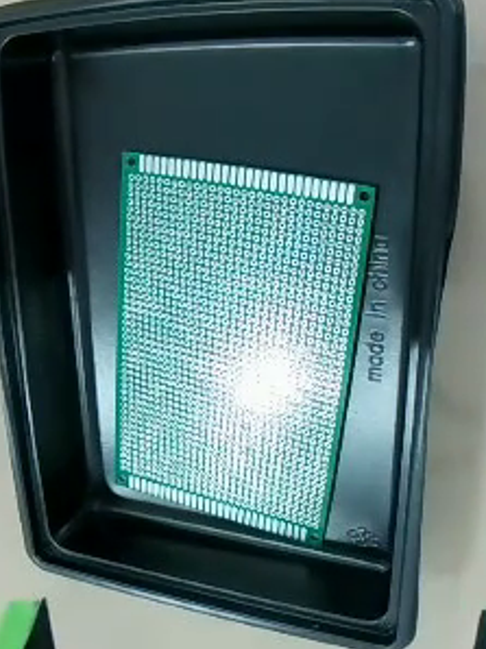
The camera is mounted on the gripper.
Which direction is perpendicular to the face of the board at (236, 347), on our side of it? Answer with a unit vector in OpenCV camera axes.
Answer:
(-0.37, 0.30, -0.88)
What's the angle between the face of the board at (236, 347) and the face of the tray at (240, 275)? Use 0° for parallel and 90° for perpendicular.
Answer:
0°
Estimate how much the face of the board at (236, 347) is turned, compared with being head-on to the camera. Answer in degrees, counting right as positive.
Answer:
-23
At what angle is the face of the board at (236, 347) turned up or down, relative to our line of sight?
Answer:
down by 21°
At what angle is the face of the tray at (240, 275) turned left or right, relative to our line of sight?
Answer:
left by 22°
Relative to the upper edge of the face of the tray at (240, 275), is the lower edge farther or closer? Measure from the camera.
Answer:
farther
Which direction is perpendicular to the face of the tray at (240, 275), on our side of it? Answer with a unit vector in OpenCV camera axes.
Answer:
(-0.36, 0.30, -0.88)
